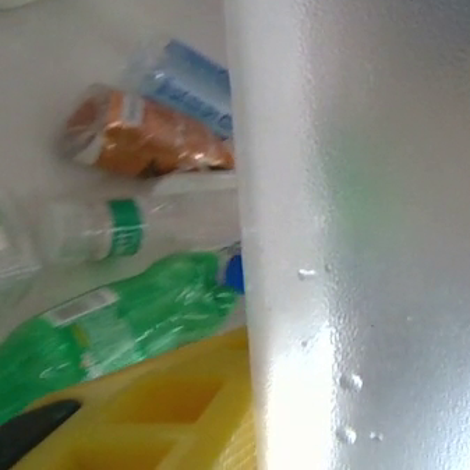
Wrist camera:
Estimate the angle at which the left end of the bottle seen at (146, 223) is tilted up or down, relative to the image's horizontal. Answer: 8° down
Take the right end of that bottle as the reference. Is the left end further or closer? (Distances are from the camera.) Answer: Closer
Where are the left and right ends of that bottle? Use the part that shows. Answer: (38, 238) and (238, 210)
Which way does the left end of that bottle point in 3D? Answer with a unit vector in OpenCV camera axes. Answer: (-0.84, 0.13, -0.53)
